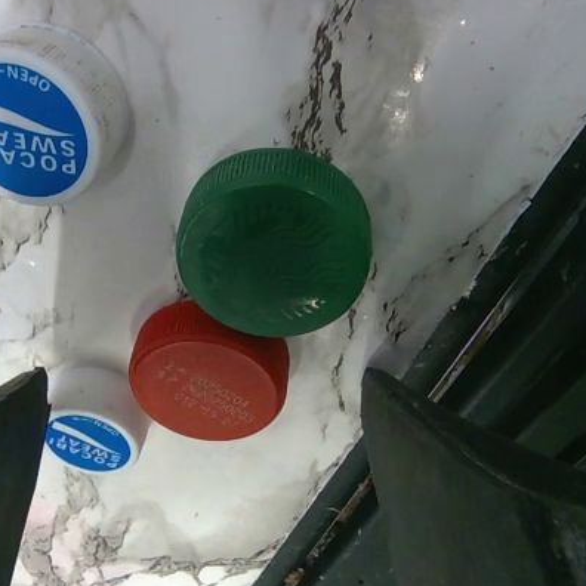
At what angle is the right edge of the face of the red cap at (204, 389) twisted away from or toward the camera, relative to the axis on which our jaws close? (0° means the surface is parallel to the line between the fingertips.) Toward by 7°
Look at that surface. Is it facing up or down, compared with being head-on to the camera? Down
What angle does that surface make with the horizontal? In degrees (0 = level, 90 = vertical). 1°
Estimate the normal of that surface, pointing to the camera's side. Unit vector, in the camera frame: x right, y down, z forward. (-0.04, 0.60, -0.80)
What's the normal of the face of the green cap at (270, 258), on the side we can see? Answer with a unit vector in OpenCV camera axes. (-0.06, 0.61, -0.79)
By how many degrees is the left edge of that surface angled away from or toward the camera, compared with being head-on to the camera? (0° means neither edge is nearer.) Away by 6°
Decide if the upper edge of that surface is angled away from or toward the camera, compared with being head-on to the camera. Toward
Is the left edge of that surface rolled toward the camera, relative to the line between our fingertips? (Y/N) N
